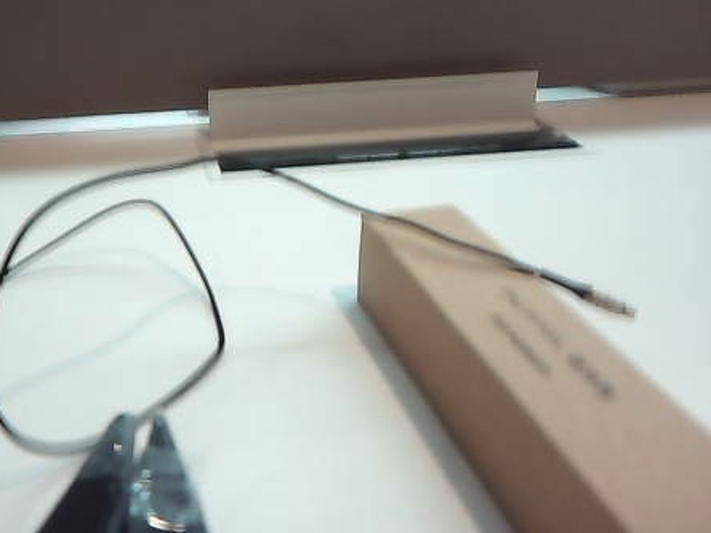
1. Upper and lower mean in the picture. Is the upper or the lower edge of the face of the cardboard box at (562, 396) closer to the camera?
the lower edge
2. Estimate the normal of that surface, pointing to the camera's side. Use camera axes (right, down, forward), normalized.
x=0.04, y=-0.85, z=-0.53
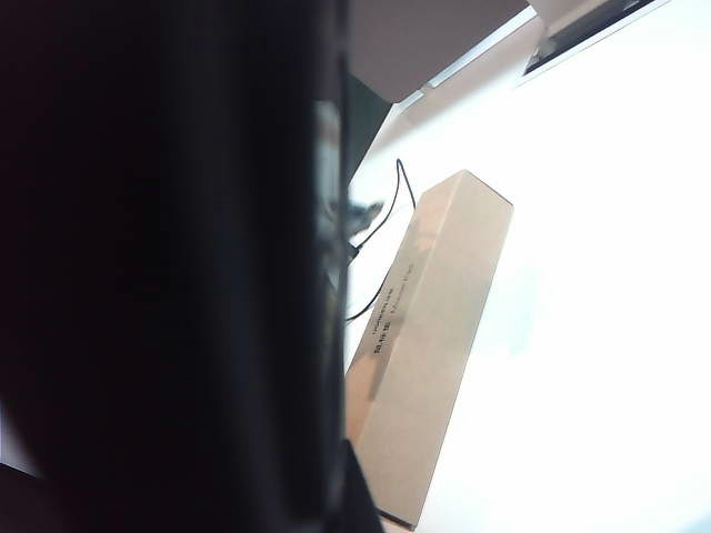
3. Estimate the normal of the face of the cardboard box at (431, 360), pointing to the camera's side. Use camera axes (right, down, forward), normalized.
x=0.45, y=-0.24, z=-0.86
